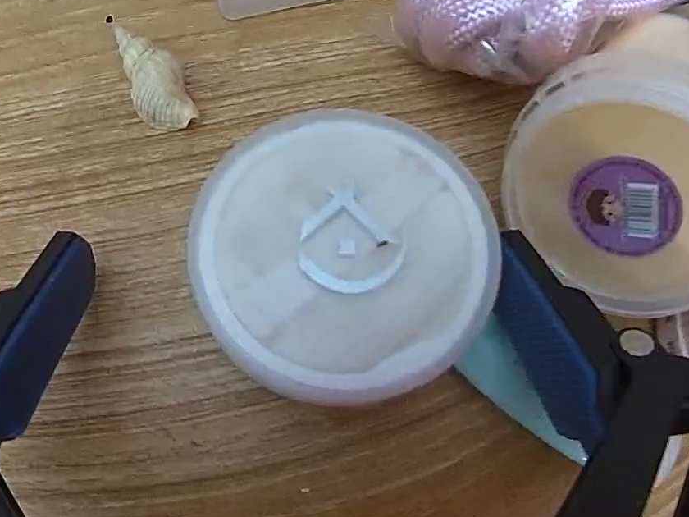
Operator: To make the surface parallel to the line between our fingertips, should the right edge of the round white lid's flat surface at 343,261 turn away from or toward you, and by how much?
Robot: turn it 1 degree toward me
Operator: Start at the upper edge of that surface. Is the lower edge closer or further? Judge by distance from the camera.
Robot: closer
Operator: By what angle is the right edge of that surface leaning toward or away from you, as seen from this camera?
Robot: 7 degrees away
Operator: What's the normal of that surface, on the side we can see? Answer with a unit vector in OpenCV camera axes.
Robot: [0.13, -0.28, -0.95]
